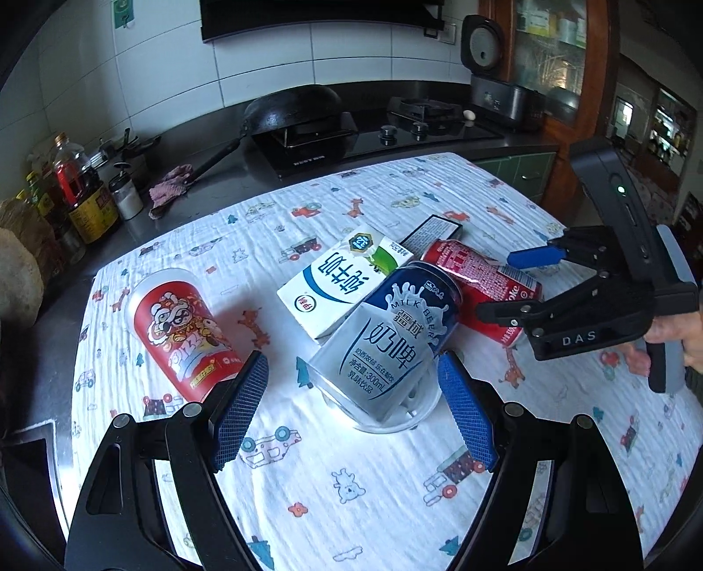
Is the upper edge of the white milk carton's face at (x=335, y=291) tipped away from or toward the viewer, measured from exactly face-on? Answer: Away from the viewer.
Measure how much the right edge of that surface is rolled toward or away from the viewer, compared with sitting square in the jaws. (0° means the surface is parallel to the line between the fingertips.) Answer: Toward the viewer by 14°.
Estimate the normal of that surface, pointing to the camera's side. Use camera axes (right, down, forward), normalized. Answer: (-0.24, -0.55, -0.80)
